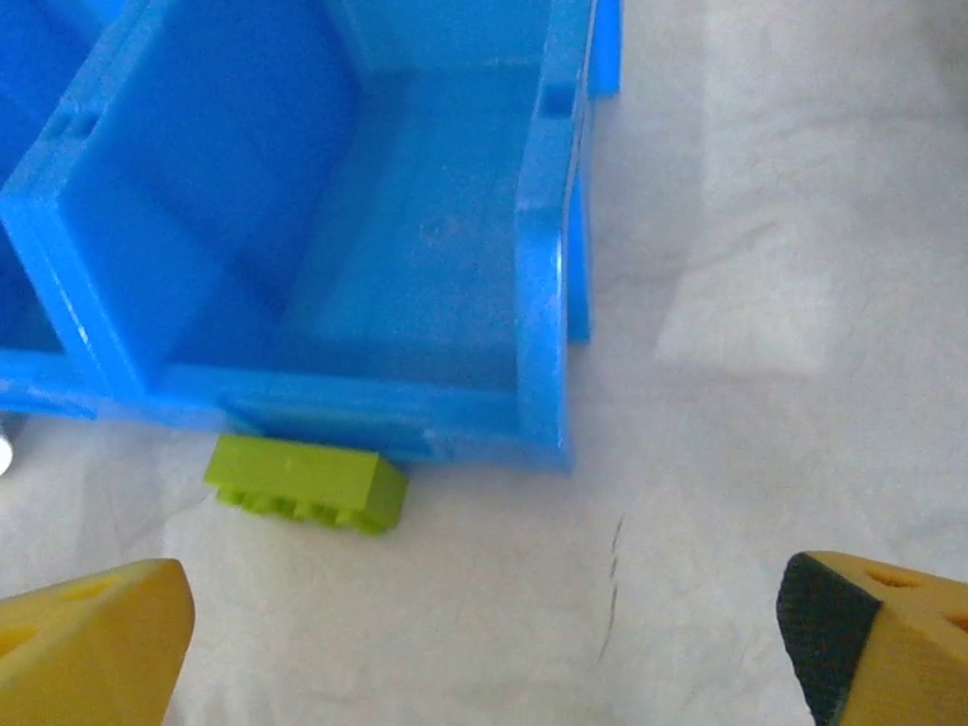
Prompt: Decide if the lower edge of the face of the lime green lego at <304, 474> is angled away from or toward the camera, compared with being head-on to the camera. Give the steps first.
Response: Normal (right, down, forward): (-0.21, -0.41, -0.89)
Result: Toward

